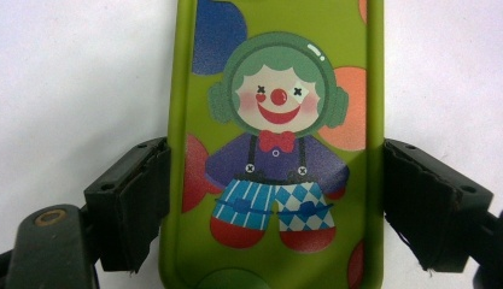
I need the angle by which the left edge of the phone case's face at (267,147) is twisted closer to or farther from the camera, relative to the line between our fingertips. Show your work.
Normal (right, down, forward): x=0.02, y=-0.10, z=-1.00
Line between the fingertips: x=1.00, y=0.01, z=0.02
Result: 0°
